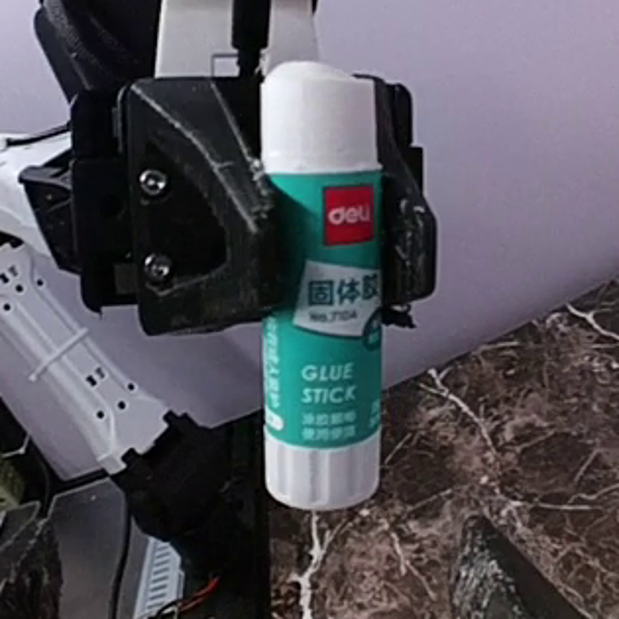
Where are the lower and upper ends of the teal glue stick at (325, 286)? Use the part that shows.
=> (321, 509) and (323, 62)
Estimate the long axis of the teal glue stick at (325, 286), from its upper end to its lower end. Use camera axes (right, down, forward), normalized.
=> [0.00, 0.97, 0.23]
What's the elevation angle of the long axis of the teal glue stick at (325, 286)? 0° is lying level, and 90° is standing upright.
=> 63 degrees
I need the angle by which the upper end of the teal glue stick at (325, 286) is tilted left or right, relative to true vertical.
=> Right by 25 degrees
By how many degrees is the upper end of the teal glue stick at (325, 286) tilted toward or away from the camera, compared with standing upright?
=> Away by 12 degrees
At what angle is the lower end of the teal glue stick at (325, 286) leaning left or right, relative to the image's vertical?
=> 0 degrees
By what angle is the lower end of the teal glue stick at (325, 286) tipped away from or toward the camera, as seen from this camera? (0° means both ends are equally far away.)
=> Away by 13 degrees
